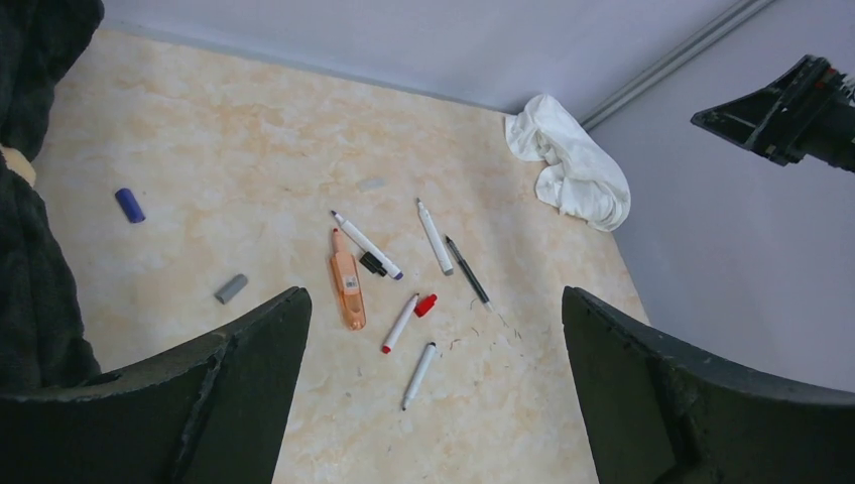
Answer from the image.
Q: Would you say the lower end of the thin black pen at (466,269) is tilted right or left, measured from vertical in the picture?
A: Right
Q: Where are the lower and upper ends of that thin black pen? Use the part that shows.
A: (487,303) and (444,235)
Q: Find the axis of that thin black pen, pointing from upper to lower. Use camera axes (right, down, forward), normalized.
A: (0.53, 0.84, -0.09)
